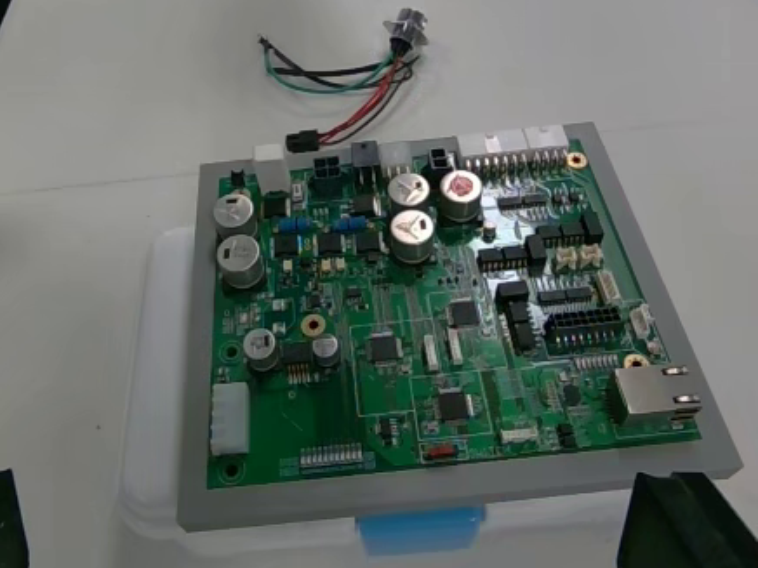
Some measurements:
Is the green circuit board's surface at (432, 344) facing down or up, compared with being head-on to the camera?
up
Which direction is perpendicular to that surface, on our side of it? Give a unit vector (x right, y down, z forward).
(-0.03, -0.48, -0.88)
